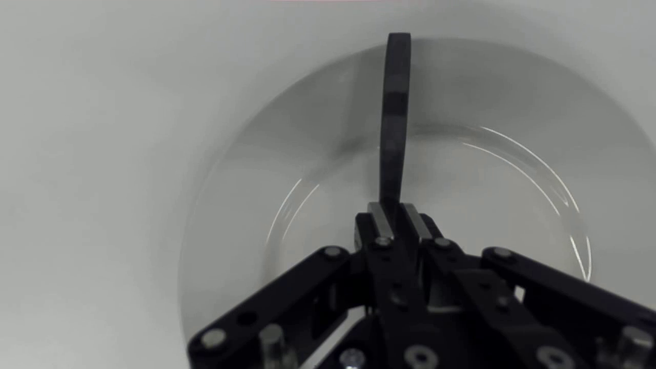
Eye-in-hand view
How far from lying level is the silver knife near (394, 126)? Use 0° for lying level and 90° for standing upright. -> 10°
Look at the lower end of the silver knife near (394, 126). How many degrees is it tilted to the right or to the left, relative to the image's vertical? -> Left by 4°
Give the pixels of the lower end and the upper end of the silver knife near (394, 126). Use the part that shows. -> (388, 213) and (400, 32)
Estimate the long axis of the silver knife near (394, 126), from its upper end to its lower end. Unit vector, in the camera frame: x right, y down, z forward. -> [-0.02, 0.97, 0.25]
